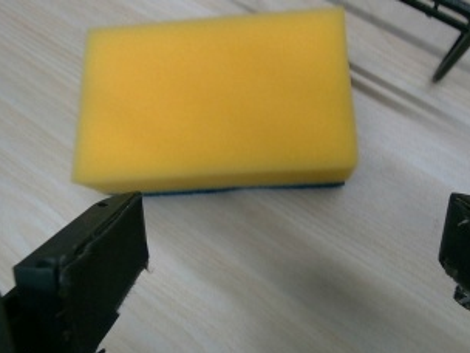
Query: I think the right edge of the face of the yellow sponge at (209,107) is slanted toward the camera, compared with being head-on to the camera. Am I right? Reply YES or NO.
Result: YES
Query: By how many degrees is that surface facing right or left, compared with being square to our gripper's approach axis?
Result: 5° left
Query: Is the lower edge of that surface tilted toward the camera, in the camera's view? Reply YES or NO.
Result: YES
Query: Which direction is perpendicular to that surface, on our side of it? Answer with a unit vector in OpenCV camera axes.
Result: x=-0.14, y=-0.24, z=-0.96
